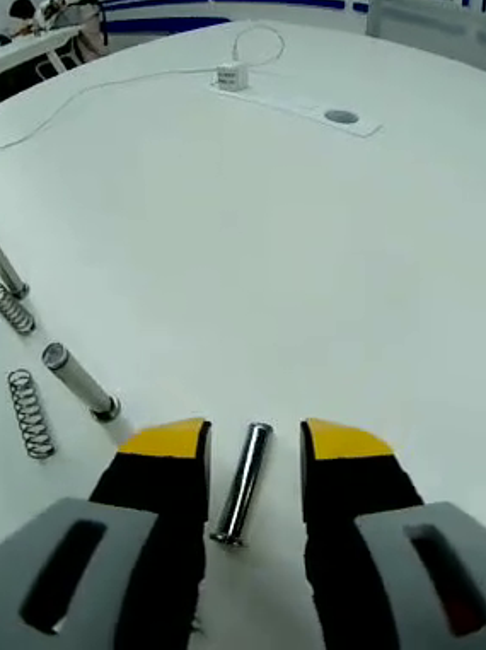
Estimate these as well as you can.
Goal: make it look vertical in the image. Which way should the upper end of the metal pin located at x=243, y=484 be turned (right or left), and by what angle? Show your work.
Ends: upper x=262, y=423; lower x=224, y=544
Result: turn it left by 17°
